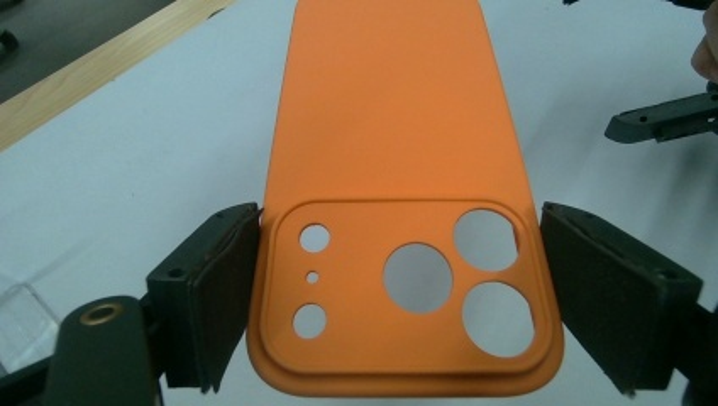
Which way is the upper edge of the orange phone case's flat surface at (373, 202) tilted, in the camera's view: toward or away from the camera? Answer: Away from the camera
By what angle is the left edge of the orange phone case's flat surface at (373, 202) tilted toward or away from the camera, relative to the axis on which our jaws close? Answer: 0°
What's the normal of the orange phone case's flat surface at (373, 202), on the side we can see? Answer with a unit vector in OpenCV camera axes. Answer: [-0.01, -0.49, -0.87]
